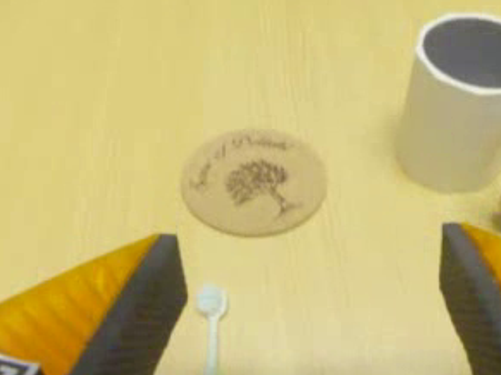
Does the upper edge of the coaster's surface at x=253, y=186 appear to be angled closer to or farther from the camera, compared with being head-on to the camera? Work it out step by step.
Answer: Normal (right, down, forward): [-0.05, -0.53, -0.85]
Result: Farther
